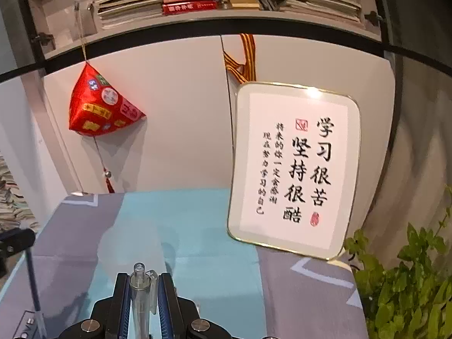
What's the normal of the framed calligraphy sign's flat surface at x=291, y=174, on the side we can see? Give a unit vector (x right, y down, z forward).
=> (-0.24, 0.06, -0.97)
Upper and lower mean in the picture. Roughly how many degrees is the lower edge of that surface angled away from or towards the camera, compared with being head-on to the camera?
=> away by 4 deg
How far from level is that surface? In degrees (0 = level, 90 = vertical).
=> 65 deg
